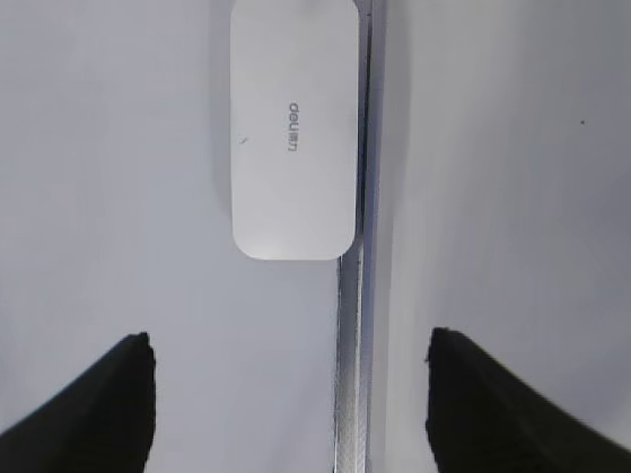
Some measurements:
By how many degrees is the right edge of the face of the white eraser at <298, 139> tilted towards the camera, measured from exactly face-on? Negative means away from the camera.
3
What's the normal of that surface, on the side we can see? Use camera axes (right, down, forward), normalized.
[-0.03, 0.08, -1.00]
